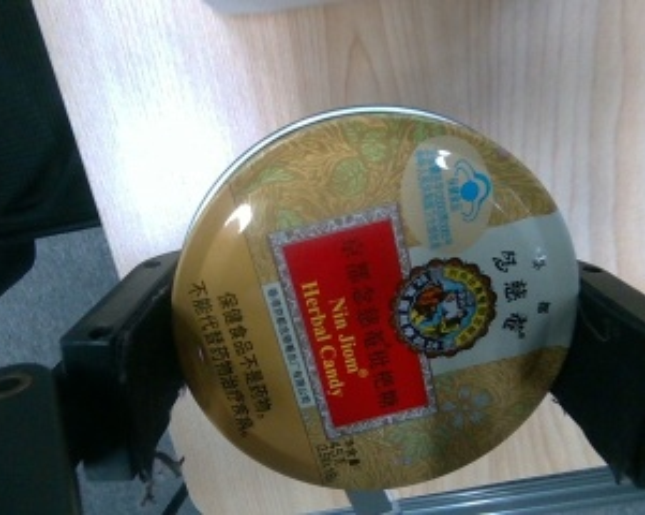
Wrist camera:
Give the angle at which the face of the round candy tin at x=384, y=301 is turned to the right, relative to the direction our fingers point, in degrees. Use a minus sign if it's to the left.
1
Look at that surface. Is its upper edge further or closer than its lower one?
closer
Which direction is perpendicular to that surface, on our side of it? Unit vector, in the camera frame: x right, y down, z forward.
x=0.04, y=0.29, z=-0.96
